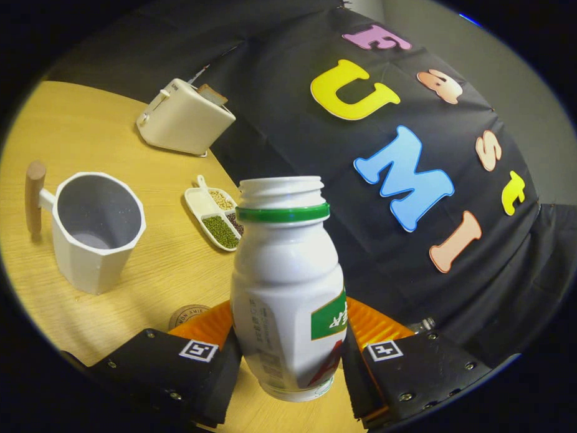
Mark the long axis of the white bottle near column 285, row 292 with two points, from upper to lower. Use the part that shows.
column 276, row 177 and column 299, row 402
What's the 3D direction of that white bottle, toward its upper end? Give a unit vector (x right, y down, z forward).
(-0.06, -1.00, 0.00)
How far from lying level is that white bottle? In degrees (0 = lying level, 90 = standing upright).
36 degrees.
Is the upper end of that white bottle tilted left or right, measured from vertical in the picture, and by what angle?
6 degrees left.
